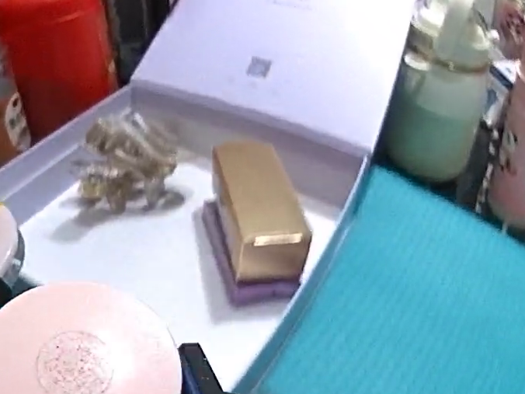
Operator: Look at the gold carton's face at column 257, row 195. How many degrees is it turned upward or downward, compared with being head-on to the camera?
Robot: Up by 51 degrees.
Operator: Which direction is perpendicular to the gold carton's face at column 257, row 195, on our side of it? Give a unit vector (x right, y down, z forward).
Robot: (0.09, -0.77, -0.63)
